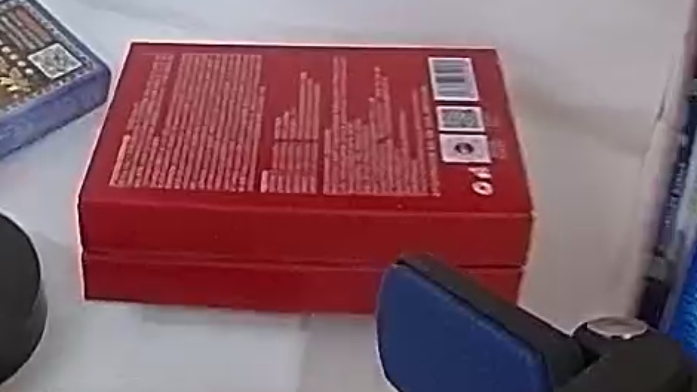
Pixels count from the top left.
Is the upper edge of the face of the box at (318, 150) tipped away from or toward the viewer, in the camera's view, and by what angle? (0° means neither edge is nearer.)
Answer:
55 degrees away from the viewer.
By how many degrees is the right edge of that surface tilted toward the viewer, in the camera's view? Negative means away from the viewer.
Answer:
-3
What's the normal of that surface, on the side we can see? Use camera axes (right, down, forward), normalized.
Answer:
[0.05, -0.80, -0.60]
